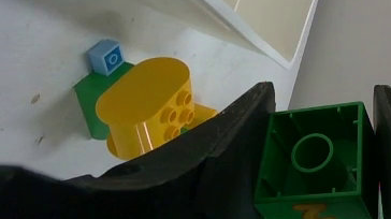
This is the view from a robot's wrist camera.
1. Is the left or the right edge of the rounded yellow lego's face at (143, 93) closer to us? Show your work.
Normal (right, down, forward): (-0.09, -0.69, -0.71)
Result: the right edge
